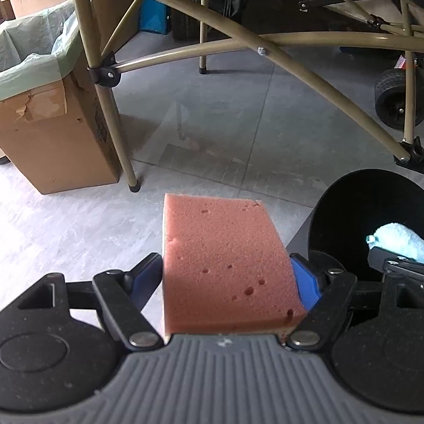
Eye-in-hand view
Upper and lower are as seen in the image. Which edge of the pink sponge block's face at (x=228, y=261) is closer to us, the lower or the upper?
lower
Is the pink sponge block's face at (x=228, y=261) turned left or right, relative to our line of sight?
right
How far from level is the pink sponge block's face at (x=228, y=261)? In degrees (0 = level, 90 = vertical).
30°
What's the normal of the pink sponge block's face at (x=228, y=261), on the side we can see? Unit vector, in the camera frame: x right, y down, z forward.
x=0.07, y=-0.80, z=-0.59
